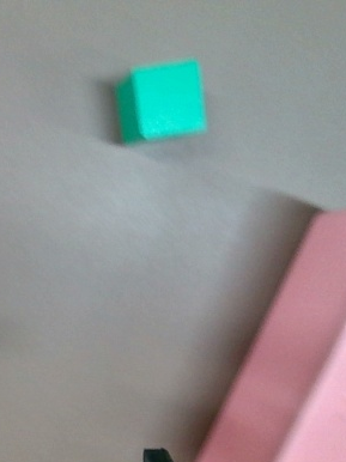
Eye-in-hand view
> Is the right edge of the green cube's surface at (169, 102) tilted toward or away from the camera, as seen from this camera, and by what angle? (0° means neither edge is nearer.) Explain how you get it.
Normal (right, down, forward): x=0.36, y=0.08, z=-0.93
Result: away from the camera by 21 degrees
